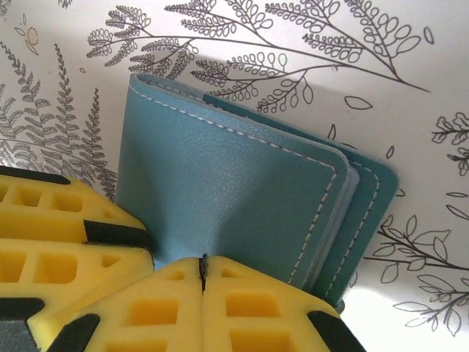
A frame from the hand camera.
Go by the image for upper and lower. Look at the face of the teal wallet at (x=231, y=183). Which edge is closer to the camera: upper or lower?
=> upper
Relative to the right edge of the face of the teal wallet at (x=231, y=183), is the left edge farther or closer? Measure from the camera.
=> farther
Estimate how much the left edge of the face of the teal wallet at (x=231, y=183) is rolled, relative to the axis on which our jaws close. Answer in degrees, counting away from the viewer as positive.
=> 33
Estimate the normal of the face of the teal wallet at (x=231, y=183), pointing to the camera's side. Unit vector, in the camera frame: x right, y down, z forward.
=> [-0.45, 0.29, -0.85]
